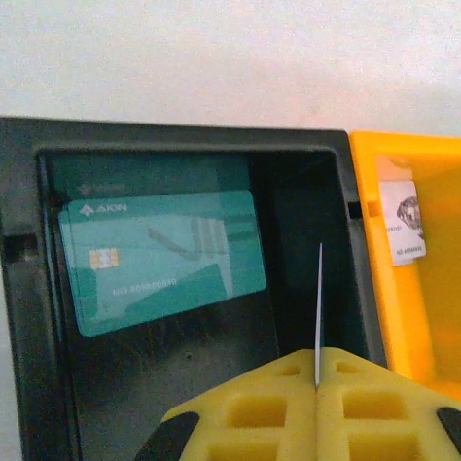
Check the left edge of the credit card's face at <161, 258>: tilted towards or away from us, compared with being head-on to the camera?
towards
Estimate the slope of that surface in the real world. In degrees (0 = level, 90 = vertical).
3°
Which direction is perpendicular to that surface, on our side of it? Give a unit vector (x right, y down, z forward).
(0.35, -0.10, -0.93)
